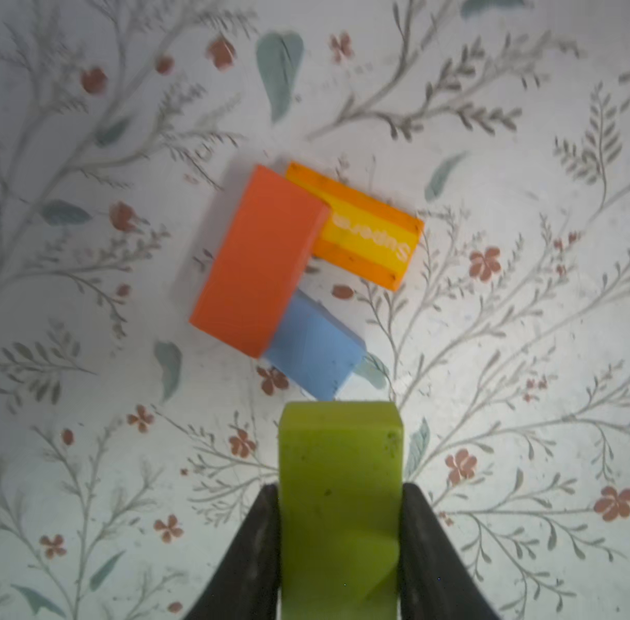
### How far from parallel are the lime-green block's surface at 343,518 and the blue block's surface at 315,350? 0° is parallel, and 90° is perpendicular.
3°

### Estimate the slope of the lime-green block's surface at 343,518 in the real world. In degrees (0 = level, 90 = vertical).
3°

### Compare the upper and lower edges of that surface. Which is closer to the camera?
upper

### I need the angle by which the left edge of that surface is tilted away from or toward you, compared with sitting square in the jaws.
away by 1°

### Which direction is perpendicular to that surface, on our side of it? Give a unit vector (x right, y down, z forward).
[-0.08, 0.11, -0.99]

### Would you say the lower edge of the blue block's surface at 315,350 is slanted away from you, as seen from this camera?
yes

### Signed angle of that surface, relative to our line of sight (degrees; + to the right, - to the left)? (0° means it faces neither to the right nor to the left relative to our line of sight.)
-7

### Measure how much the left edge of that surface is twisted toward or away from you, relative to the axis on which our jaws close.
away by 3°

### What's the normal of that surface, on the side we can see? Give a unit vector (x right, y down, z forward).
[-0.12, 0.16, -0.98]

